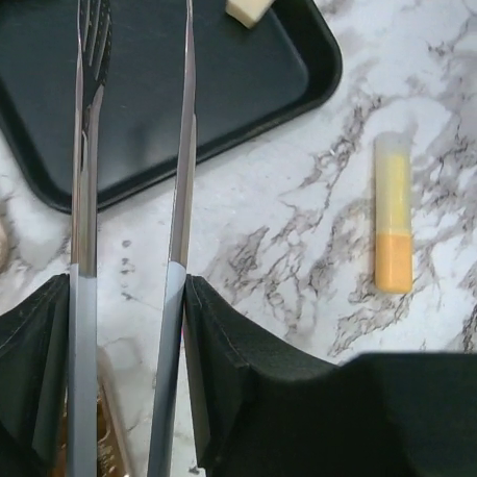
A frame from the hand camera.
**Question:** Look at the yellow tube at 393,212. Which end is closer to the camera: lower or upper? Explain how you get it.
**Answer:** Ends: upper 392,132; lower 393,292
Axis, lower to upper (right, down, forward): [0.07, -0.98, 0.20]
Result: the lower end

